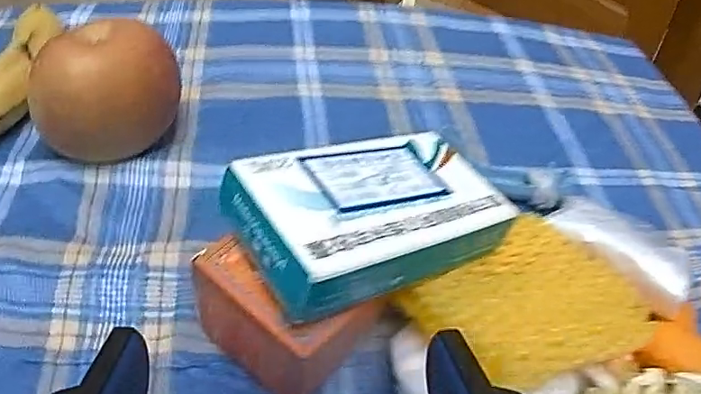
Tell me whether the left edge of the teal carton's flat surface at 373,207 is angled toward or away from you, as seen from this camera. toward
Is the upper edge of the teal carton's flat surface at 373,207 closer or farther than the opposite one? farther
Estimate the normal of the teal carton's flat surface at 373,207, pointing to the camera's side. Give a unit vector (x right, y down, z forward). x=0.31, y=-0.74, z=-0.60
